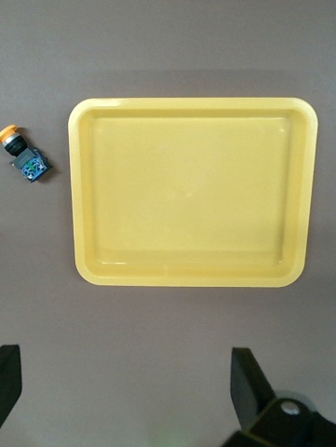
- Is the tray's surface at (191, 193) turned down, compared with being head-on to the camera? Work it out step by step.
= Normal (right, down, forward): (0.00, 0.22, -0.97)
Result: yes
